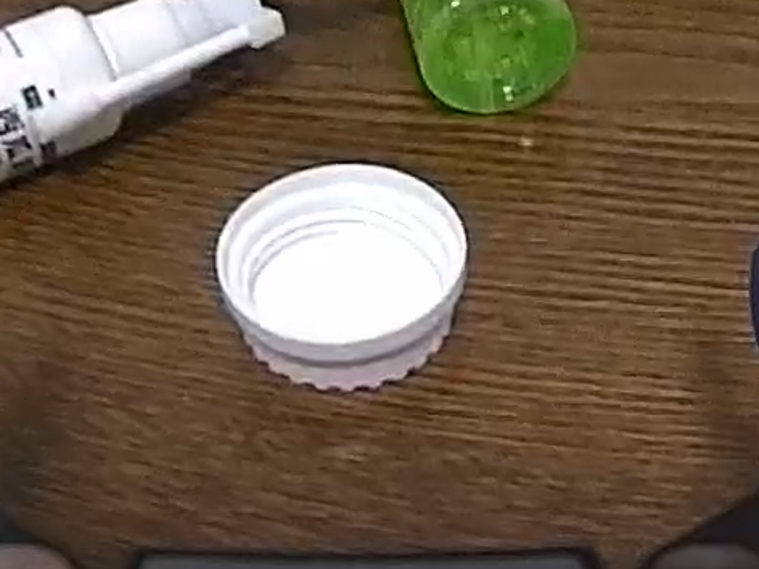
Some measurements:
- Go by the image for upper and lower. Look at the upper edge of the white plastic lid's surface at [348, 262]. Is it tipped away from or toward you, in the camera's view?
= away
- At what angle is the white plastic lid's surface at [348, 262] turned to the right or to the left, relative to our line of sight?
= 6 degrees left
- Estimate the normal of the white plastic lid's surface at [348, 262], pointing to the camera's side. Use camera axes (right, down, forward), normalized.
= [-0.07, -0.63, -0.78]
